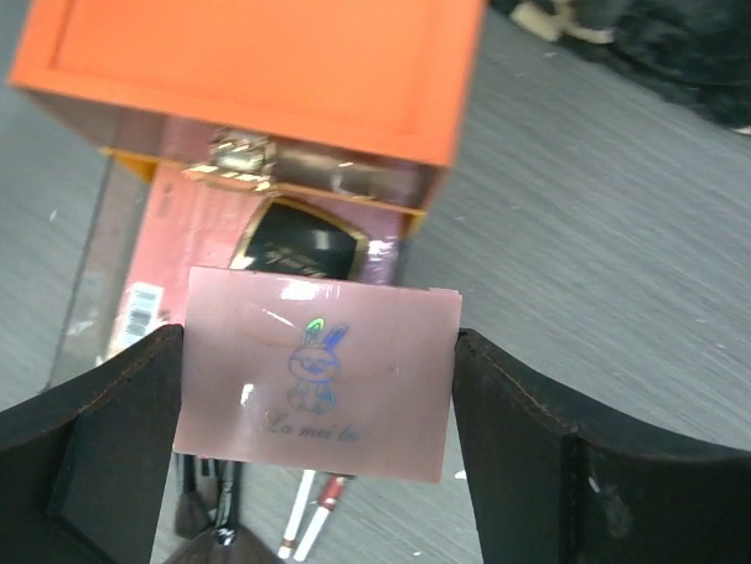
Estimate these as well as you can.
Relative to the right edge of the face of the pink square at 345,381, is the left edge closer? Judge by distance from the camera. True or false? true
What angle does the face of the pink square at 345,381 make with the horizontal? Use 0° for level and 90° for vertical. 14°
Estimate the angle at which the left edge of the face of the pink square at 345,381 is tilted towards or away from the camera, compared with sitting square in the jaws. towards the camera by 7°
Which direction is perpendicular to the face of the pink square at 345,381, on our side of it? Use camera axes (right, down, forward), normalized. (0.22, 0.06, -0.97)
